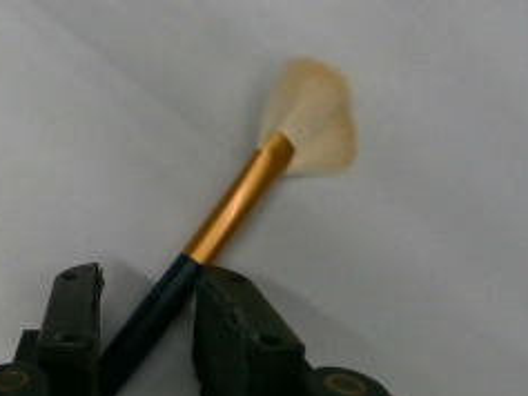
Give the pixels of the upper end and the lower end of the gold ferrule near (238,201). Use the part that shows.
(288,138) and (193,260)

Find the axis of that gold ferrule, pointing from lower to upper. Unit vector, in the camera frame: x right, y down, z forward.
[0.52, -0.71, 0.47]

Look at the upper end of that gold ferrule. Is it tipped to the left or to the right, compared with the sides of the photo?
right

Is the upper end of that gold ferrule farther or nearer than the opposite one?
farther

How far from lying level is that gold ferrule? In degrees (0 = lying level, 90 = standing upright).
7°

